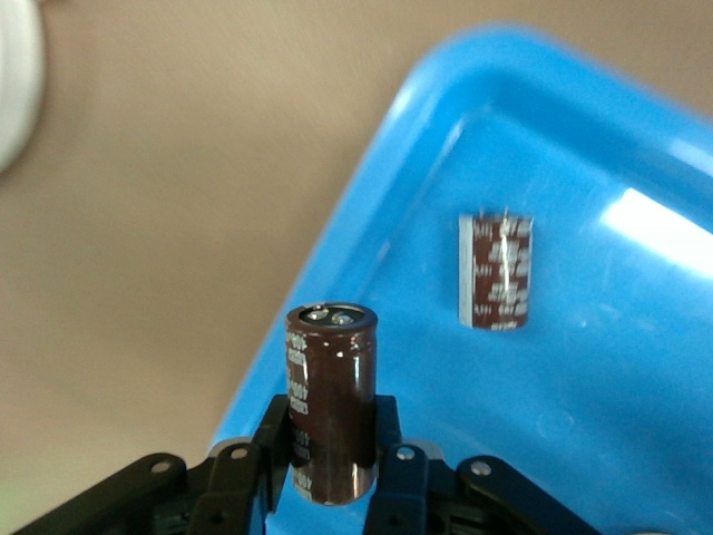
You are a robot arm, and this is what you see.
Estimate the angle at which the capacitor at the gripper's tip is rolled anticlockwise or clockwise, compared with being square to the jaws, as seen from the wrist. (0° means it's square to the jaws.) Clockwise by 2°
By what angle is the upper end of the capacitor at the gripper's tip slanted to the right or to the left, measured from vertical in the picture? 0°
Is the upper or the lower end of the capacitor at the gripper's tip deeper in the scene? Lower
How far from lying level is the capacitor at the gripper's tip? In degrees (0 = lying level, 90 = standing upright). 3°
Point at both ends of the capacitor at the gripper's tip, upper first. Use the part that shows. column 333, row 302 and column 334, row 505
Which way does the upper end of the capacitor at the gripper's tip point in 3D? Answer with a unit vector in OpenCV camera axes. (0.01, -0.98, -0.21)
